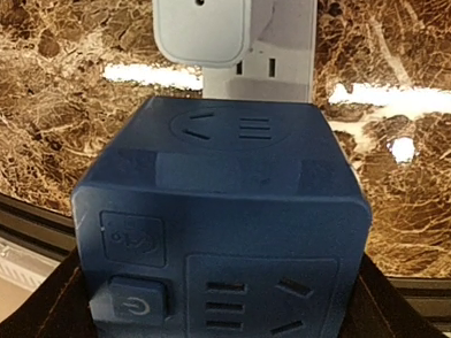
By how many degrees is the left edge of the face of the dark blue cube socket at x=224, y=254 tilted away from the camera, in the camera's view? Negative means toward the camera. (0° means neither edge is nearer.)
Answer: 4
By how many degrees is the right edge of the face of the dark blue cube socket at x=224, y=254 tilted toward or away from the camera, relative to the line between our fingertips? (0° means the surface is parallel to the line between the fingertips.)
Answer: toward the camera by 4 degrees
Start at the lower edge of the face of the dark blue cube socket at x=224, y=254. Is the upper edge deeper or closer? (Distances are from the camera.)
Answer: closer
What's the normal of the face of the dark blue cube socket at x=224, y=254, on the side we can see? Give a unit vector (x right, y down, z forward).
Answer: x=-0.05, y=0.43, z=-0.90
